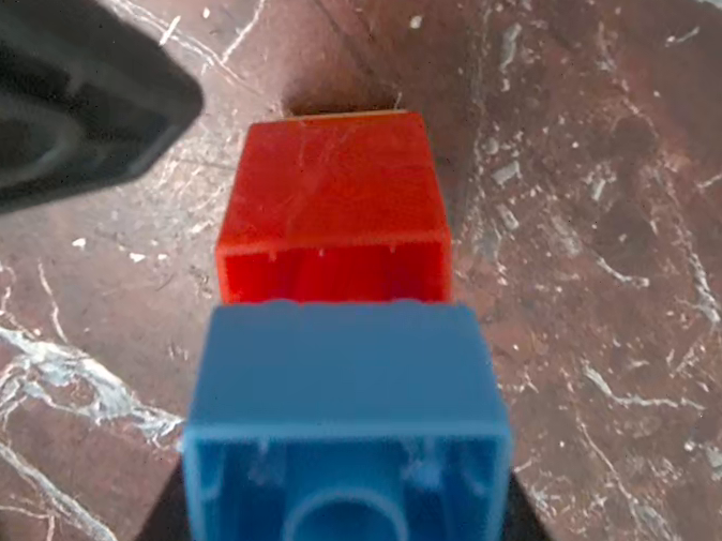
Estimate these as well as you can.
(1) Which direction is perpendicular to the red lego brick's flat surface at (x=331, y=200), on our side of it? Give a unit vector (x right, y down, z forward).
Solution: x=-0.04, y=-0.82, z=-0.57
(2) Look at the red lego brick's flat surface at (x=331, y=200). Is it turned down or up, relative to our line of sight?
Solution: up
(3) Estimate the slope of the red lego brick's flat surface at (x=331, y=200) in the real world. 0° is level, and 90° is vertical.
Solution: 90°
